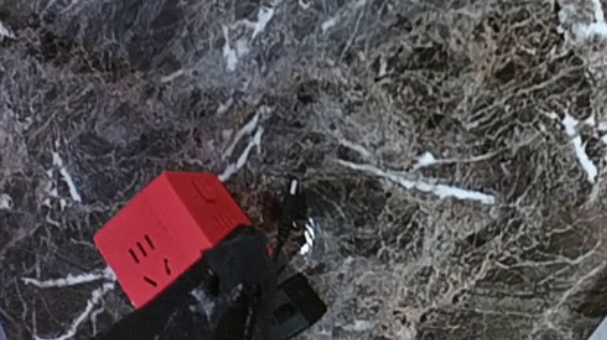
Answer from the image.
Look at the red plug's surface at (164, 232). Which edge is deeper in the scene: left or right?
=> the left edge
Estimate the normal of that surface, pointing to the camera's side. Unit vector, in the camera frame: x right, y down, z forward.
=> (-0.31, -0.02, -0.95)
